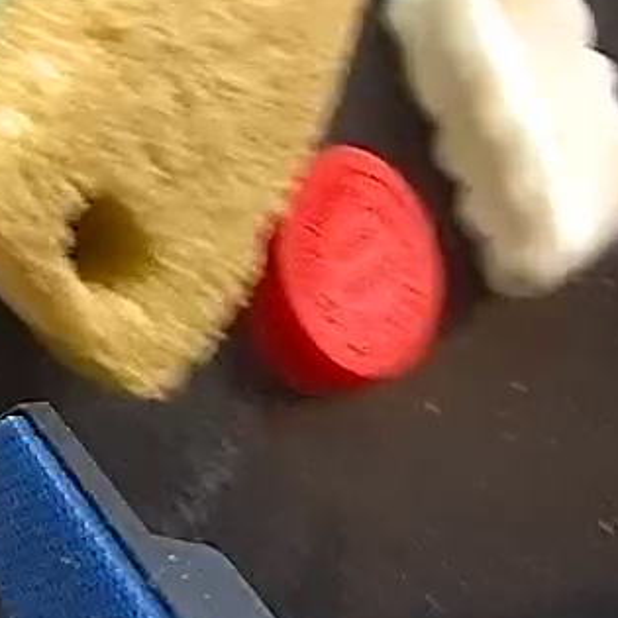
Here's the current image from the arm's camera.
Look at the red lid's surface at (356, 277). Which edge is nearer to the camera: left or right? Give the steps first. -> Normal (right, down, forward): [0.64, -0.21, -0.74]
Result: left
